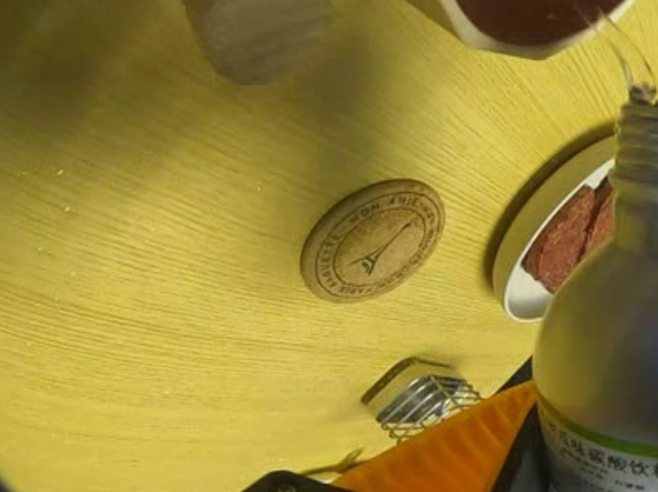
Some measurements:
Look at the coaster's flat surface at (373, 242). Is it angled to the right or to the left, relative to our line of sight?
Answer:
To the right.
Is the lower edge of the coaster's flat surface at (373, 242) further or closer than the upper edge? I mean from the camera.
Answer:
Further.
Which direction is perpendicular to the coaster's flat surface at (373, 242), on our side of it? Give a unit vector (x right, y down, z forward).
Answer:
x=0.49, y=0.56, z=-0.66
